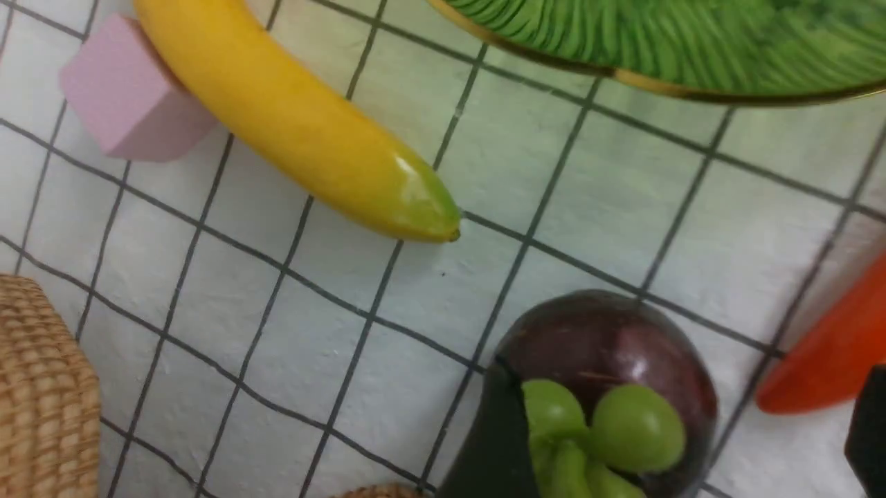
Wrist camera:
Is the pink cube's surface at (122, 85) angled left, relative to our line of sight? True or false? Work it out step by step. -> Normal (right, down, forward): (-0.28, -0.02, -0.96)
Result: true
